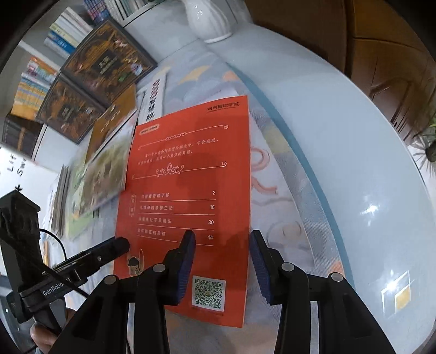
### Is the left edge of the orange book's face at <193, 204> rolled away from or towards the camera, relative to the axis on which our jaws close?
Away

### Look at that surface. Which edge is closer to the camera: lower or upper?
Lower

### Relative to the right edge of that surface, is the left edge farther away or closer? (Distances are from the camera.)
Farther away

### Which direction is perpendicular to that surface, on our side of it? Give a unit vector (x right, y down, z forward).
[-0.35, -0.35, -0.87]

